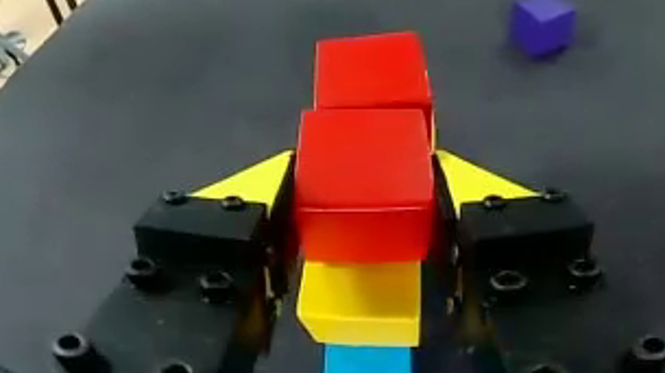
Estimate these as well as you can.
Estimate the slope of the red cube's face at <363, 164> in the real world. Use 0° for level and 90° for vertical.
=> 2 degrees.
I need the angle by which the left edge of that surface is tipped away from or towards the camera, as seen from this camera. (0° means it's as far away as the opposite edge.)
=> 5 degrees away from the camera.
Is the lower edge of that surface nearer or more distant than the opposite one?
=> Nearer.
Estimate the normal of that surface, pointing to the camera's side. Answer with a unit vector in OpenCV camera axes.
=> [-0.12, -0.56, -0.82]
